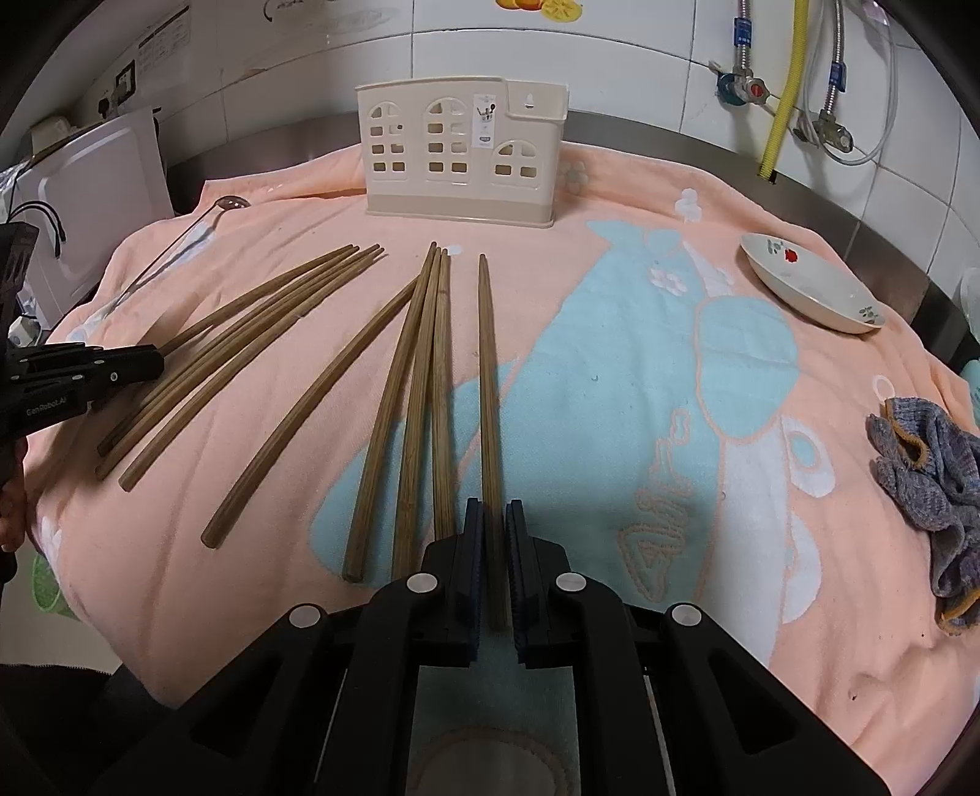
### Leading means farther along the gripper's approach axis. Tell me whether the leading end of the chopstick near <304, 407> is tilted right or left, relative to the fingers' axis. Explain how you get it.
Ends: upper <420, 279>; lower <207, 547>
Axis, lower to upper (right, down, forward): (0.33, -0.68, 0.65)
Fingers: (-0.01, -0.21, 0.98)
Result: Right.

